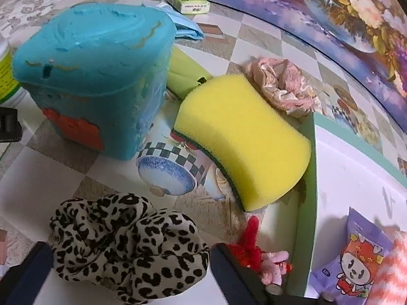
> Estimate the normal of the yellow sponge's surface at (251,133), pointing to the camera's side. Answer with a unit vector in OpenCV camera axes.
[0.21, -0.46, -0.86]
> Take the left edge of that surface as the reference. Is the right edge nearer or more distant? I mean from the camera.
More distant.
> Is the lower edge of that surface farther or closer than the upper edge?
Closer.
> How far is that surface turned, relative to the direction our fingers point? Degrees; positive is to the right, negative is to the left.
-7
